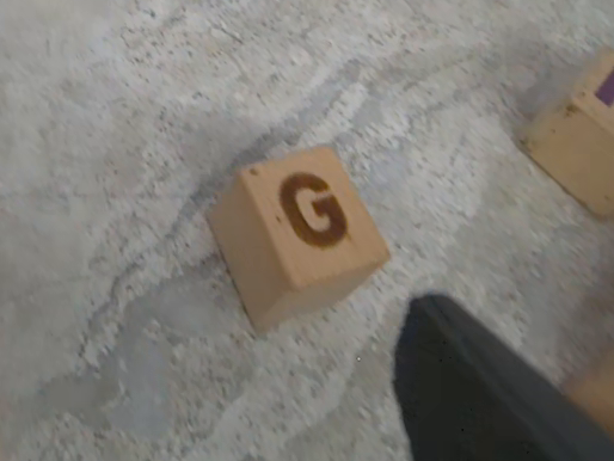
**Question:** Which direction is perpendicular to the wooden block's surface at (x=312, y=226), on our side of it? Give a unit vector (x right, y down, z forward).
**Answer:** x=0.37, y=-0.40, z=-0.84

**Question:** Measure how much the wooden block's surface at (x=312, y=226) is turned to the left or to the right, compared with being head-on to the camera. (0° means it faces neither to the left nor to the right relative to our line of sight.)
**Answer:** 24° to the right.

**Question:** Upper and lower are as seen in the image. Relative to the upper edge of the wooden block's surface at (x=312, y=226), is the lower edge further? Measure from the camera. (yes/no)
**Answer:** No.

